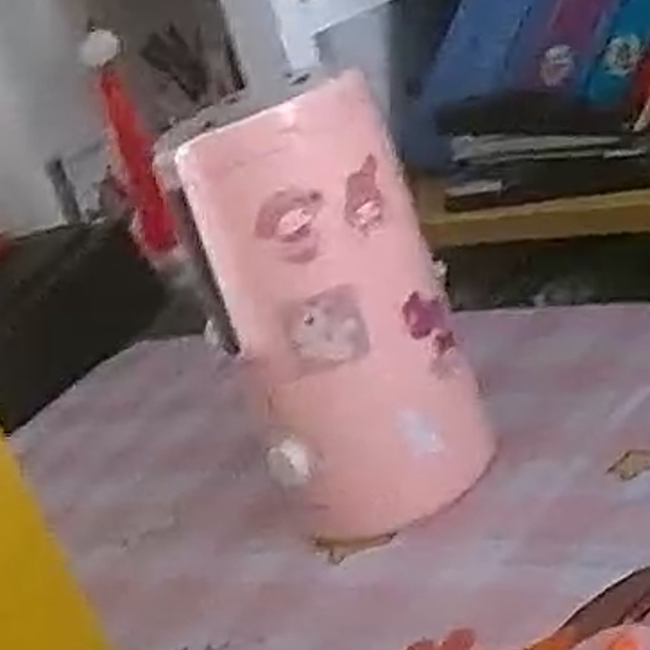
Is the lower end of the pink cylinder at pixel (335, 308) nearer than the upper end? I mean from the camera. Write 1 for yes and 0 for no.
0
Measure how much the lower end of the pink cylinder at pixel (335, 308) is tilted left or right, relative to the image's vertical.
Right by 19 degrees
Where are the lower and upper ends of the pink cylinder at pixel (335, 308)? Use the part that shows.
(415, 523) and (264, 92)
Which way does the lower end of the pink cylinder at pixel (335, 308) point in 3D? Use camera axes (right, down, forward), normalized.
x=0.35, y=0.89, z=0.28
